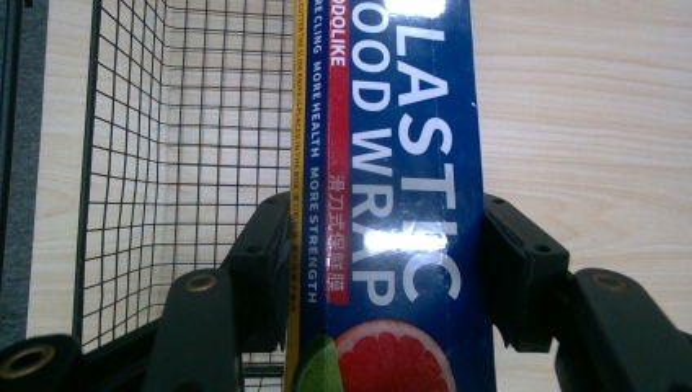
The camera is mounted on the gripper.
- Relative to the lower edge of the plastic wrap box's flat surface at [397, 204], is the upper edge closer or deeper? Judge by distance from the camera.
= Deeper
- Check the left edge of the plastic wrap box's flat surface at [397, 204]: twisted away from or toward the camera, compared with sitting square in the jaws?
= Toward the camera
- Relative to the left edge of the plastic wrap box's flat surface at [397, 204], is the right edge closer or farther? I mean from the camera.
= Farther
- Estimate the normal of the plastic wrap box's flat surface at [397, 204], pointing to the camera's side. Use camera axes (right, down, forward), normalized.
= (0.15, -0.22, -0.96)
